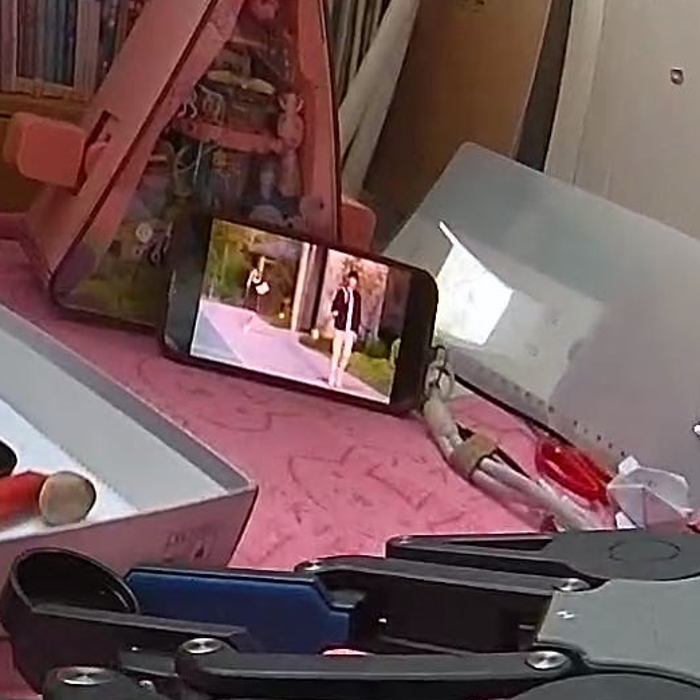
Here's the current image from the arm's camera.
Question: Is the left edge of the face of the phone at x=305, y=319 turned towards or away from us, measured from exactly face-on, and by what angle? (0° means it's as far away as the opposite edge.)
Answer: towards us by 22°

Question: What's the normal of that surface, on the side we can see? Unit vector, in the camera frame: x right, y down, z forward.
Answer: x=0.42, y=0.03, z=-0.91

